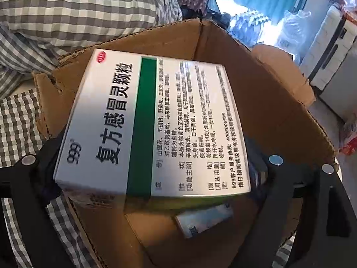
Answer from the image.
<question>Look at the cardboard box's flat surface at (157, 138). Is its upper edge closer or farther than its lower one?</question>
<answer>farther</answer>
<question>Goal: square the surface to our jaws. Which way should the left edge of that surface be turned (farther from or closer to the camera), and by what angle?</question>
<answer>turn it 6 degrees farther from the camera</answer>
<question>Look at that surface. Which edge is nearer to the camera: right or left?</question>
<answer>left</answer>
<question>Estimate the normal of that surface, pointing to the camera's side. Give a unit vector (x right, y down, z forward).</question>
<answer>x=0.23, y=-0.43, z=-0.87</answer>
